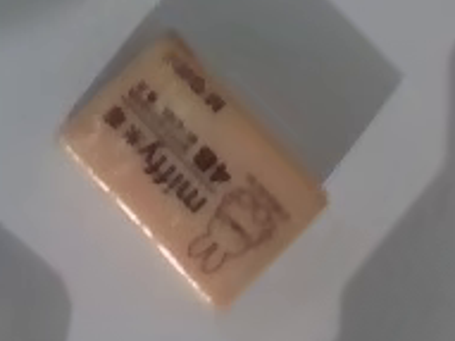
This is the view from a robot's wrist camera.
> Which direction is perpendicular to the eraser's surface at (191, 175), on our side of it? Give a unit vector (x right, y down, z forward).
(0.13, 0.03, -0.99)
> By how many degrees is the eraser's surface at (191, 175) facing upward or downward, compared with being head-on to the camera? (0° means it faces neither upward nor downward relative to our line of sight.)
down by 2 deg
